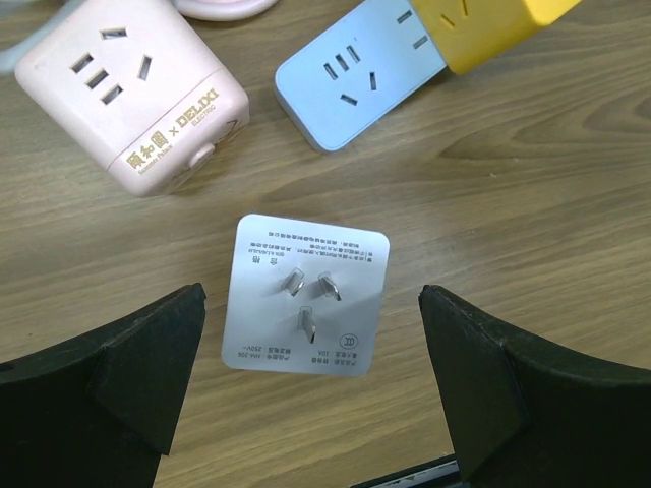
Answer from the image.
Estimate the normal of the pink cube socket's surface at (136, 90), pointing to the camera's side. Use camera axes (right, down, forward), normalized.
(0.18, 0.13, -0.98)
